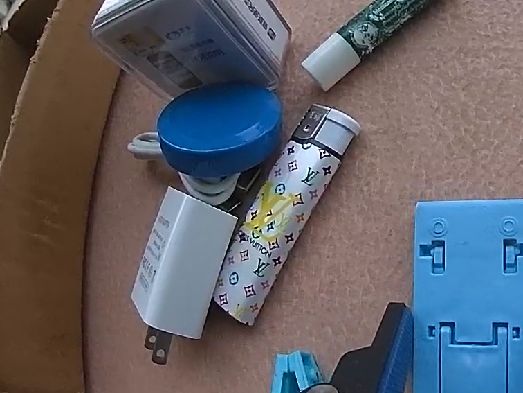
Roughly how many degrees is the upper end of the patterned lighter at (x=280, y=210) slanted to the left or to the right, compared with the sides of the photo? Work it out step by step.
Ends: upper (x=340, y=110); lower (x=227, y=314)
Result: 29° to the right
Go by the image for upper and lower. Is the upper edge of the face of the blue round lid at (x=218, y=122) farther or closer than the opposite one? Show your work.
Normal (right, down, forward): x=-0.09, y=-0.70, z=-0.71
Result: Farther
